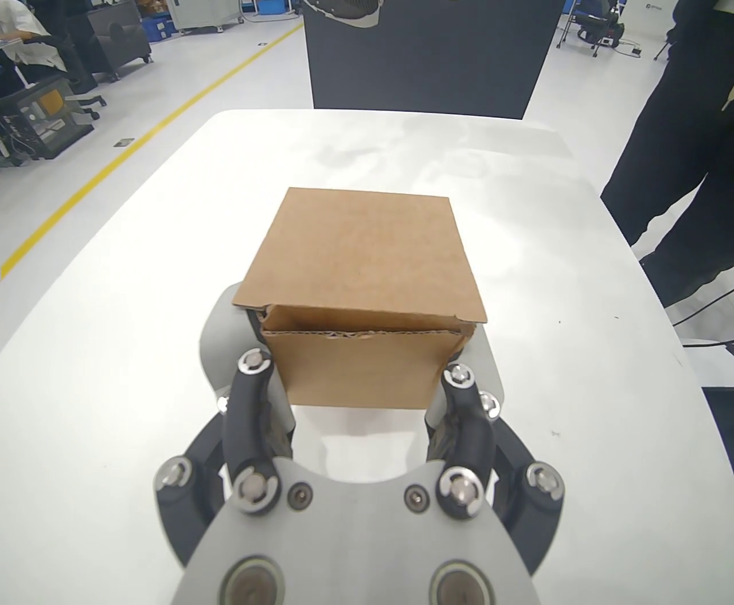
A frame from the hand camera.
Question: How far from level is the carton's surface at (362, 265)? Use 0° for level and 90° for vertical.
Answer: 6°

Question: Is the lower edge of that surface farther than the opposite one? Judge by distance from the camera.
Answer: no

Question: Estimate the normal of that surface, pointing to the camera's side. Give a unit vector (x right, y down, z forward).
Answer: x=0.05, y=-0.65, z=-0.76

